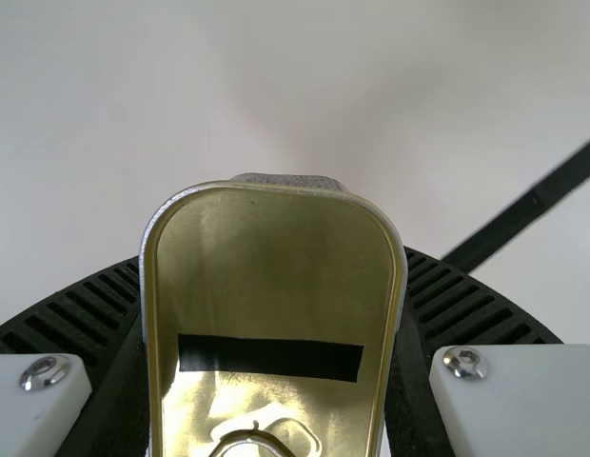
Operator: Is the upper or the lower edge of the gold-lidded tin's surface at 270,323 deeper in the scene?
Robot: Lower
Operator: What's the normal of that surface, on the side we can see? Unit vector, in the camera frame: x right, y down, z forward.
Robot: (0.01, 0.15, -0.99)
